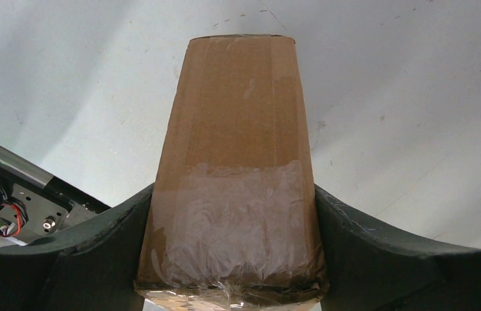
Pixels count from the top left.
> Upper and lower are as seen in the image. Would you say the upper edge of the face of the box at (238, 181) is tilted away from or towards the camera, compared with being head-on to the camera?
Away from the camera
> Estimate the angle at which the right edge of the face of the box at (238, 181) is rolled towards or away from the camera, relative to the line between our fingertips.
Towards the camera by 1°
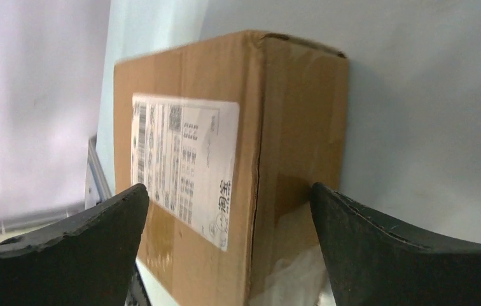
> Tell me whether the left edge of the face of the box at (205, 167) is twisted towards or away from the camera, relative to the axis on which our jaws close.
Away from the camera
